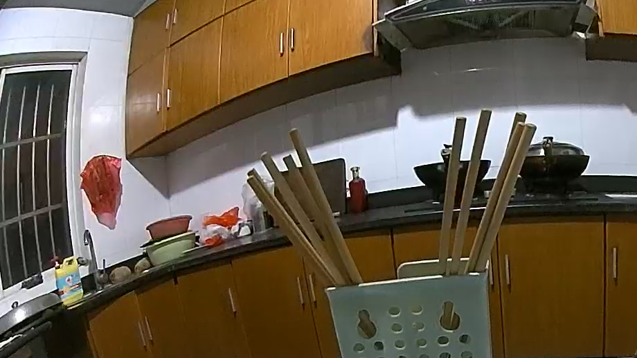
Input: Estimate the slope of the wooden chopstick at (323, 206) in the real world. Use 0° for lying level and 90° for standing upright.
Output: 73 degrees
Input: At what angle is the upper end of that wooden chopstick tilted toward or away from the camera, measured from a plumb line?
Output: Toward by 5 degrees
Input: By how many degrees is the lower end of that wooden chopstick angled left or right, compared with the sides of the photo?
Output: Right by 23 degrees
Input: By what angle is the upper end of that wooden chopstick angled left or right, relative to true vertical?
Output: Left by 16 degrees
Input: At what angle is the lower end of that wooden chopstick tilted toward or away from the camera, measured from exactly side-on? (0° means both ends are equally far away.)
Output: Away by 5 degrees
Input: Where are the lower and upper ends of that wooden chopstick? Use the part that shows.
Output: (358, 284) and (293, 128)
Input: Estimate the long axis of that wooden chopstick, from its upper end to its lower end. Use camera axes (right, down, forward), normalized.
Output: x=0.40, y=0.91, z=0.02
